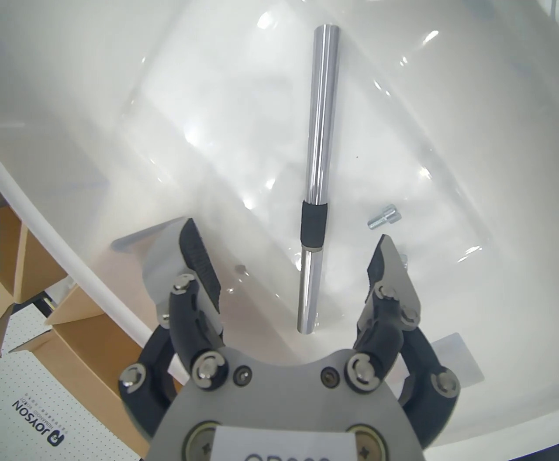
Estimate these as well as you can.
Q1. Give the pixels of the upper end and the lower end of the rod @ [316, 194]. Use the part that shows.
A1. [327, 24] and [305, 334]

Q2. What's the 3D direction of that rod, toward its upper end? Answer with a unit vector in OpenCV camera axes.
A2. (0.01, -0.94, -0.34)

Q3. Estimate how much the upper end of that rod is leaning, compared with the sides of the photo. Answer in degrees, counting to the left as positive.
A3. -4

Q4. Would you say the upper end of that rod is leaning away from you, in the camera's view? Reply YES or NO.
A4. NO

